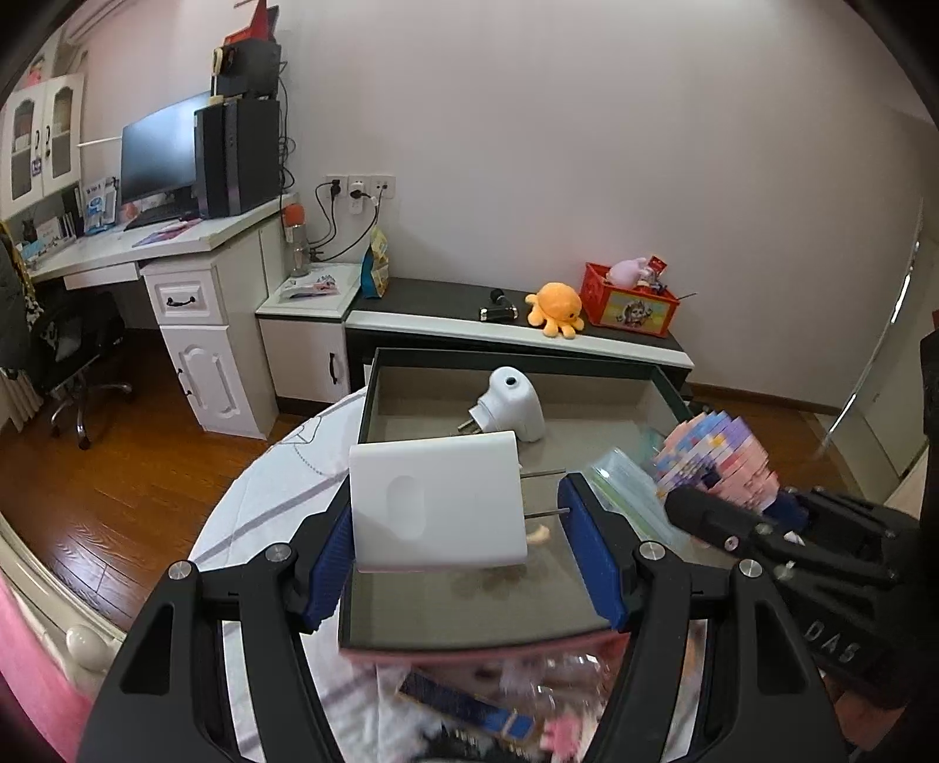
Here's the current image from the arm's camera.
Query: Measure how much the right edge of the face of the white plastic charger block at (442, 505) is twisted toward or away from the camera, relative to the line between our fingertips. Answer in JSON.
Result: {"direction": "toward", "degrees": 3}
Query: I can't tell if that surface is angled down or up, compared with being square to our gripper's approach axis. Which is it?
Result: up
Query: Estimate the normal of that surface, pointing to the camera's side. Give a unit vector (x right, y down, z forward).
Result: [-0.01, -0.34, -0.94]
